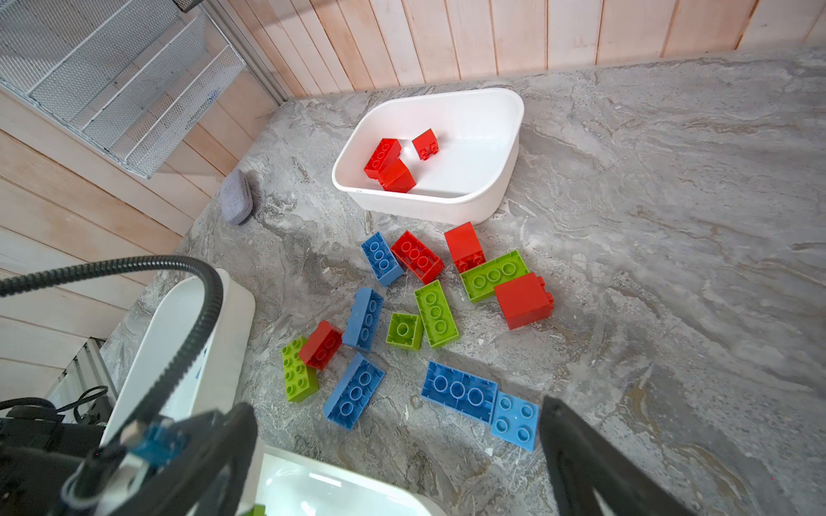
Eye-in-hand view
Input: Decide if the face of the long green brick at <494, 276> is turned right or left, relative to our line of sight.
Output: Left.
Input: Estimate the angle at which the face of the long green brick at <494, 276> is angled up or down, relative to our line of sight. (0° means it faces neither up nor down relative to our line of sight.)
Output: 24° up.
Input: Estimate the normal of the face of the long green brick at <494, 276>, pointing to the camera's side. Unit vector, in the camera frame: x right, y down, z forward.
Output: (-0.36, -0.45, -0.81)
